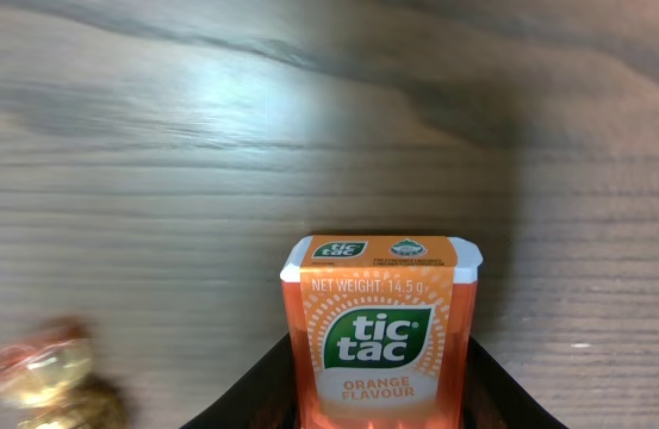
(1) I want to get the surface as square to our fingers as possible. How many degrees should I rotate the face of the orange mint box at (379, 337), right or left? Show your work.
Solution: Normal (right, down, forward): (-0.10, 0.24, -0.97)
Fingers: (0.16, -0.45, 0.88)
Result: Turn it left by 4°
